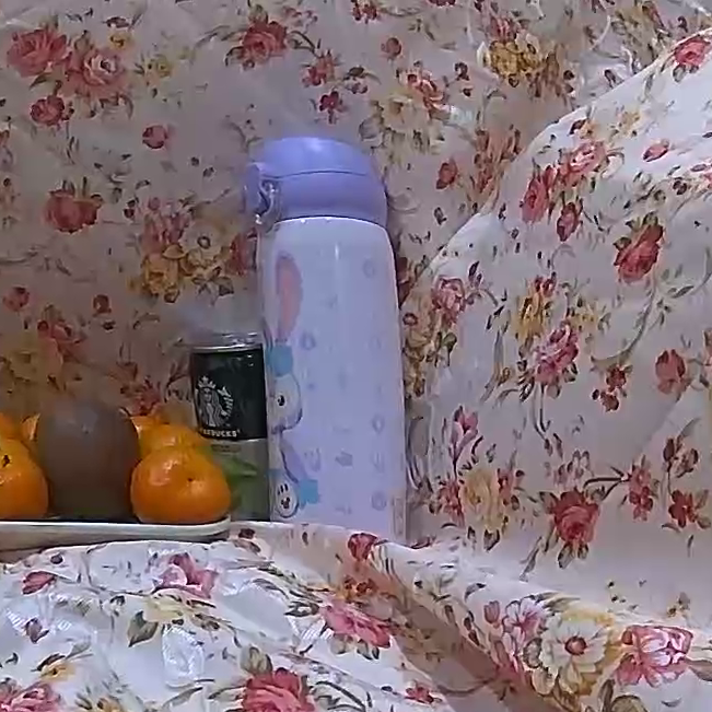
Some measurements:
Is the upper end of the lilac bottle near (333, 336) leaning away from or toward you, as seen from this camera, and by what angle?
7 deg away
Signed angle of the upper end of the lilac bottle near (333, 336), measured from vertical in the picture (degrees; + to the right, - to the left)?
-5
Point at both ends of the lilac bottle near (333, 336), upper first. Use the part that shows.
(309, 136) and (343, 540)
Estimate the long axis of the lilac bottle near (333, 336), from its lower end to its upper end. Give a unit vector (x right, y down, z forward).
[-0.04, -0.99, 0.10]
